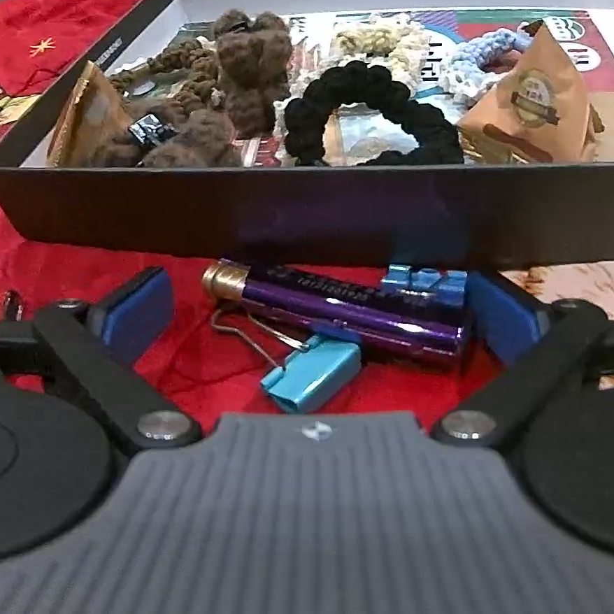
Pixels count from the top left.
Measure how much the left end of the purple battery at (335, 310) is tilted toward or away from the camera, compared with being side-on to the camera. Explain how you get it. Ends: left (204, 271); right (467, 341)
Axis, right to left (right, down, forward): x=-0.90, y=-0.26, z=0.36
Result: 19° away
